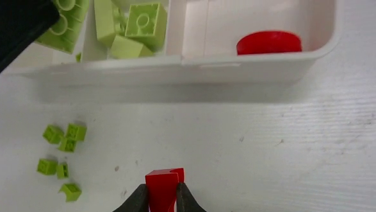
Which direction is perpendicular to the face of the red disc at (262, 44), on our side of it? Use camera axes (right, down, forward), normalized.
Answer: [-0.40, 0.67, -0.62]
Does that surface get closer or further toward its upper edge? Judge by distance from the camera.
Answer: Closer.
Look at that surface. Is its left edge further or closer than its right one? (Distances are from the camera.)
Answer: Further.
